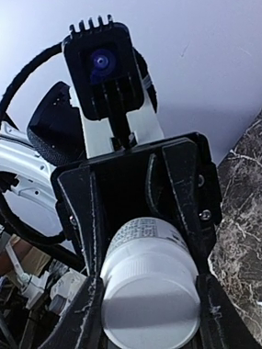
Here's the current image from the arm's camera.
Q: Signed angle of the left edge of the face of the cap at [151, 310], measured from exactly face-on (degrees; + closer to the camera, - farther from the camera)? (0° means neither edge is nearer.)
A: 0
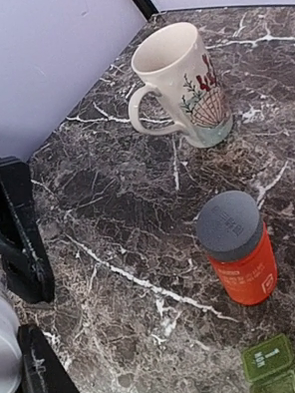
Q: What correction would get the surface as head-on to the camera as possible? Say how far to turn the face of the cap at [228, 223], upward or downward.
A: turn it 32° downward
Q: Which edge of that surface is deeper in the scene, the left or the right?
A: the left edge
